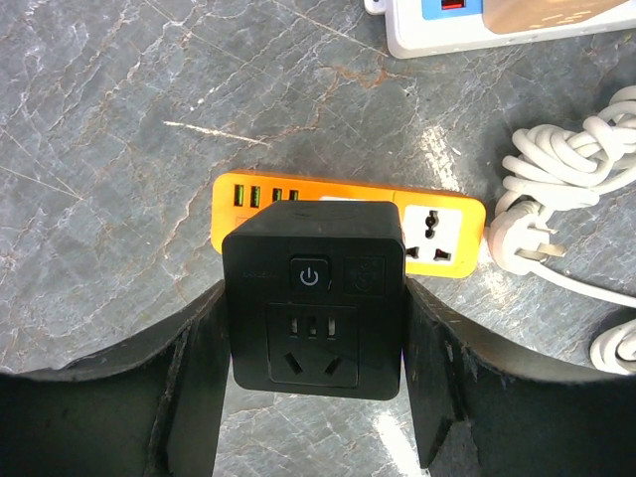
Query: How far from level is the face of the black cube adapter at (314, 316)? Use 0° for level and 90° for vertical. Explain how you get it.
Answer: Normal (right, down, forward): [-0.13, 0.20, -0.97]
Up: [-0.01, 0.23, -0.97]
Result: 7 deg
